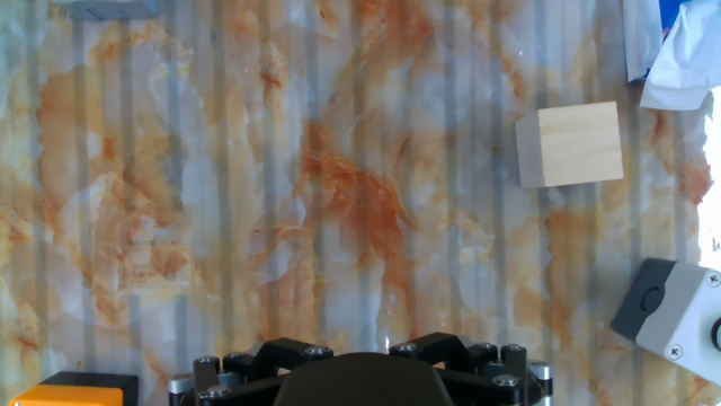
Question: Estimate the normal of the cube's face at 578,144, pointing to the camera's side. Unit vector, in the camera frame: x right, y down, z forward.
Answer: [0.01, 0.00, -1.00]

